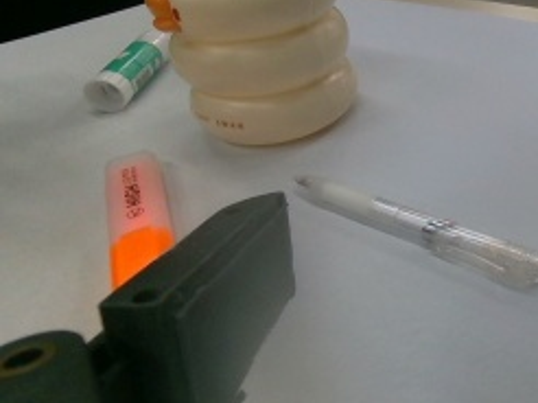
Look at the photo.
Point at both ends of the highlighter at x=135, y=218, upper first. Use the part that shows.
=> x=137, y=151 and x=133, y=286
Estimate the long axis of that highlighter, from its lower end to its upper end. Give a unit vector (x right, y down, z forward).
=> (-0.18, -0.53, 0.83)
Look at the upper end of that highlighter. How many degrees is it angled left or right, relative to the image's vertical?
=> 2° right
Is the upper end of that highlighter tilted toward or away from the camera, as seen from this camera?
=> away
